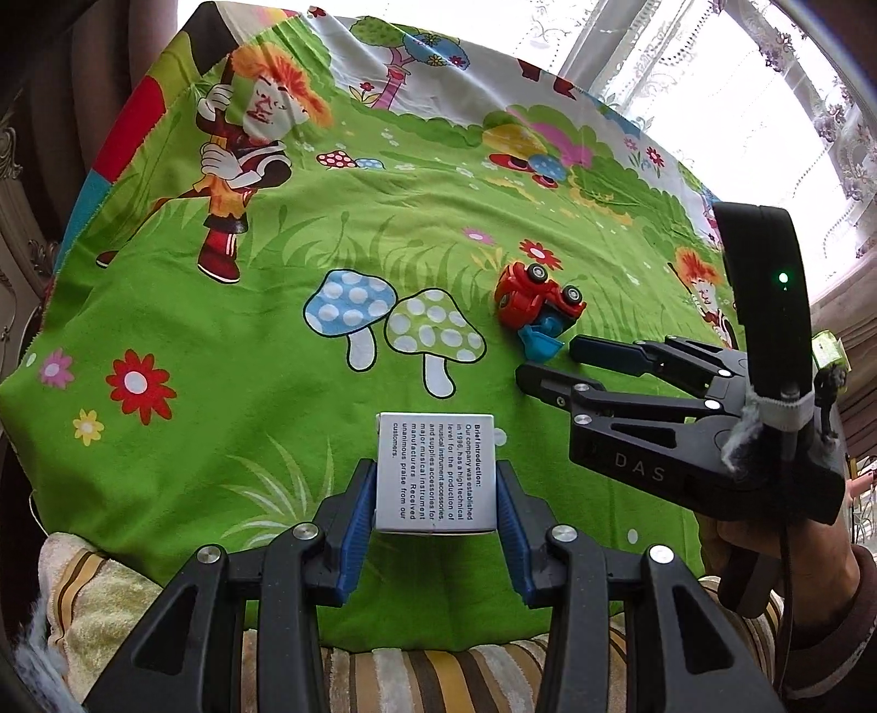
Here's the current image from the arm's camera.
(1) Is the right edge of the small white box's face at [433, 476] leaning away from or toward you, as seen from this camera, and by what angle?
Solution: Away by 5 degrees.
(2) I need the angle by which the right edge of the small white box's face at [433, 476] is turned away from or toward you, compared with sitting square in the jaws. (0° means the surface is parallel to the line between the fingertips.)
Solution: Away by 4 degrees.
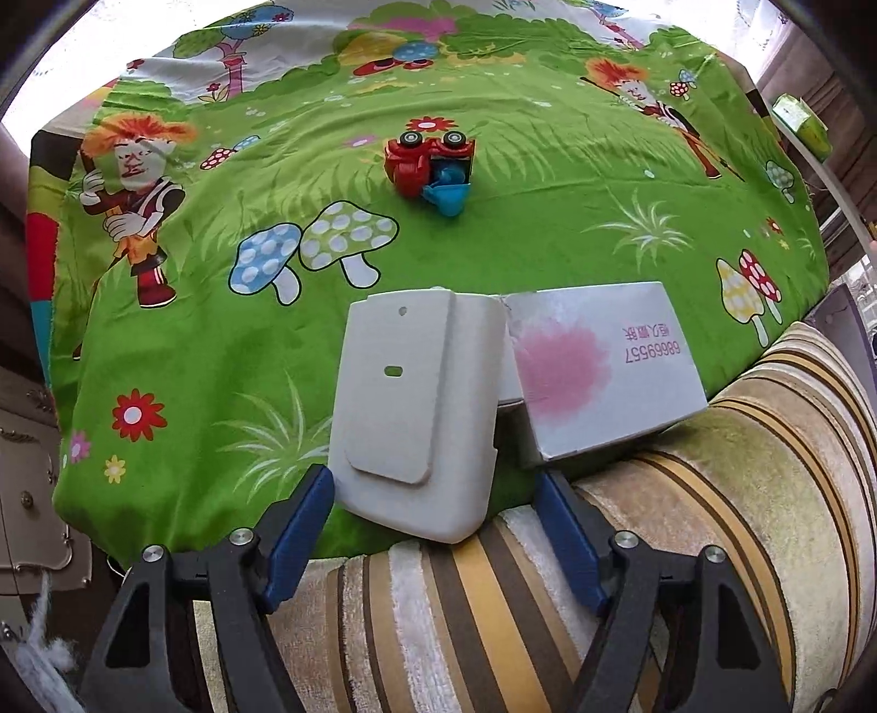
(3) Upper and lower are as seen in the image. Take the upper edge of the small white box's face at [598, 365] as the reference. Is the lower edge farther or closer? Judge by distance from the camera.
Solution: Closer.
